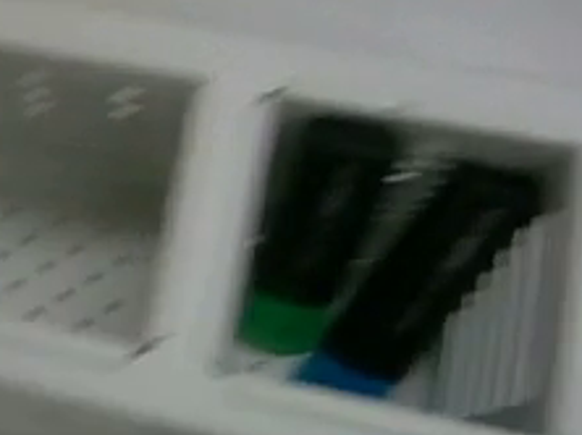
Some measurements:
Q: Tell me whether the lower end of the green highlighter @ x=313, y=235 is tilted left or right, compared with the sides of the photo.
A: Left
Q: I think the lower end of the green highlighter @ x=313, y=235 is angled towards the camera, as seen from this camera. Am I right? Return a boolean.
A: False
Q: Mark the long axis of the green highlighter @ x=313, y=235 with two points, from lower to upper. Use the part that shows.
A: x=270, y=352 and x=357, y=116
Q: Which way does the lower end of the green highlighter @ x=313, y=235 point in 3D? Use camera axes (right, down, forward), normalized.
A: [-0.23, 0.72, 0.65]
